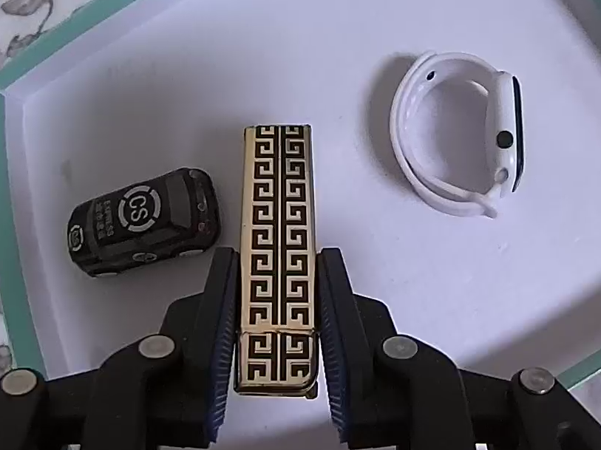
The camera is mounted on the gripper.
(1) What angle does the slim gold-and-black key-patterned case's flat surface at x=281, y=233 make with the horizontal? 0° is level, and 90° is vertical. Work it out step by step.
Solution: Normal (right, down, forward): x=0.01, y=-0.38, z=-0.93
Up: x=-0.23, y=-0.14, z=-0.96
Result: 20 deg
